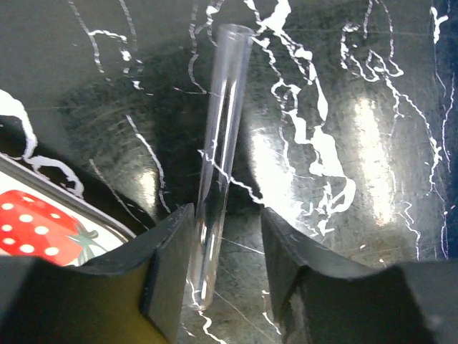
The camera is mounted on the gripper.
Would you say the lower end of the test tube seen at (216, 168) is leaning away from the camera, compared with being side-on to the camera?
yes

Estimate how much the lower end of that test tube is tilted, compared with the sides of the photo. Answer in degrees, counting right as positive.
-7

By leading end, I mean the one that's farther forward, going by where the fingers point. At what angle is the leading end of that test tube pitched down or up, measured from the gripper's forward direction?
up by 55 deg

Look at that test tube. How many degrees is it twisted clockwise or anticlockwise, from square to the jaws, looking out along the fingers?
clockwise by 8 deg

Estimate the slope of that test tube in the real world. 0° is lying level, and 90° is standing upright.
0 deg

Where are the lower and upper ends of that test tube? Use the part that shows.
(199, 309) and (234, 24)

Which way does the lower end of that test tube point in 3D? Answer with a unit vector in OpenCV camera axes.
x=-0.13, y=0.96, z=0.24

